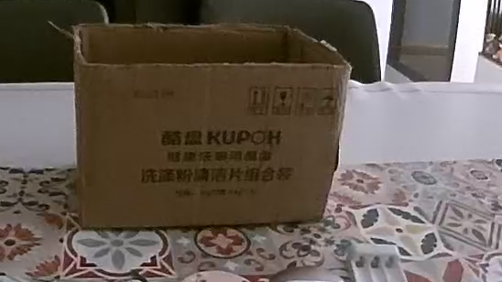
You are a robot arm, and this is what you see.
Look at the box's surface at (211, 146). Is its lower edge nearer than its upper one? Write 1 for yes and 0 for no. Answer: 0
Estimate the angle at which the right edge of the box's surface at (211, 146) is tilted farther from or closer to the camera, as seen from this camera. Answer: 13 degrees farther
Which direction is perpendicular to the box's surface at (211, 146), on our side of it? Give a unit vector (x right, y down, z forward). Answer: (0.26, 0.44, -0.86)
